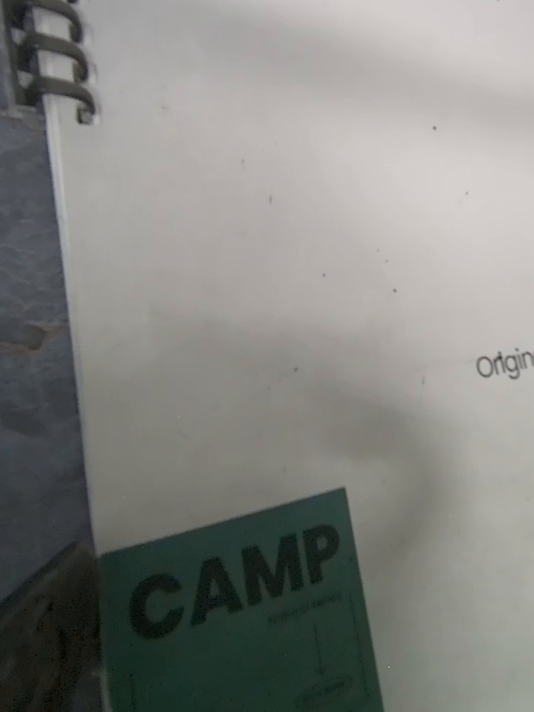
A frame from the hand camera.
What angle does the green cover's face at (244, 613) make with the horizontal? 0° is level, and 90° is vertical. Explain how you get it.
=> Normal (right, down, forward): x=0.21, y=-0.14, z=-0.97
Up: x=0.23, y=-0.10, z=-0.97
Result: 3°
